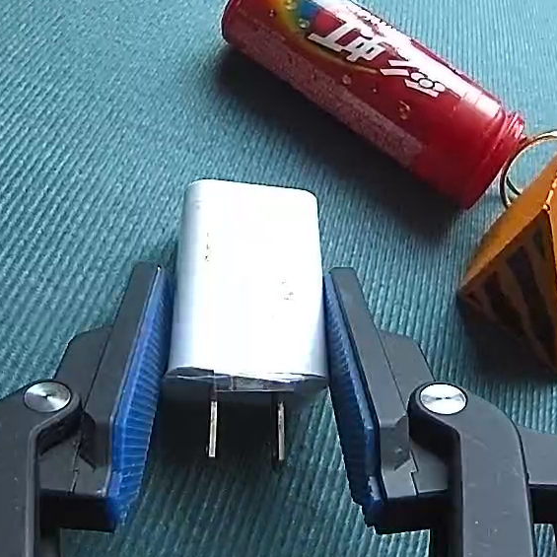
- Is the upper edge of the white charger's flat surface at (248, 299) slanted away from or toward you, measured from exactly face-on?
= Away
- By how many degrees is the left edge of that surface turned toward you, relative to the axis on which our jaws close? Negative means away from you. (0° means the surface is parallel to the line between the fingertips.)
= 4
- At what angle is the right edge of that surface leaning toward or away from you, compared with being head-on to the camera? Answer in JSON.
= {"direction": "away", "degrees": 6}
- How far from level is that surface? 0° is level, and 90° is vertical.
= 10°
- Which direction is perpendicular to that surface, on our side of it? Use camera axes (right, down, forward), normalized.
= [0.13, -0.49, -0.86]
